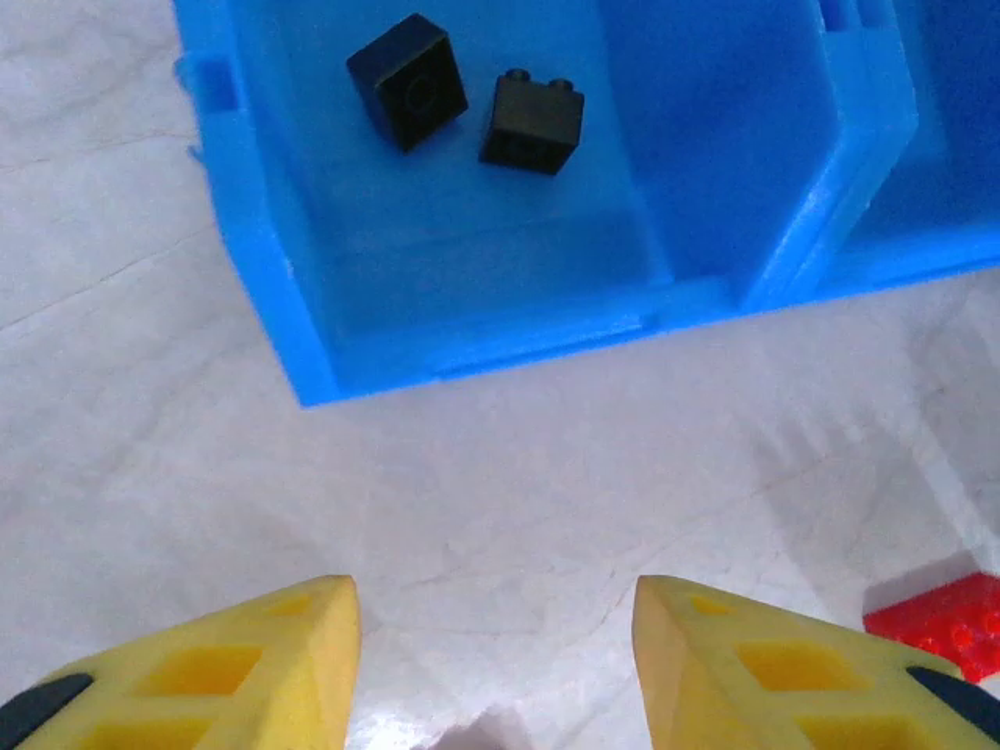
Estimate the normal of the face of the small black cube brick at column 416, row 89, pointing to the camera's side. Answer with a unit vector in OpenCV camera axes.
x=0.61, y=0.63, z=-0.48
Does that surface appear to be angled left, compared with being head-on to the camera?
No
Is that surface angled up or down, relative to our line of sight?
Down
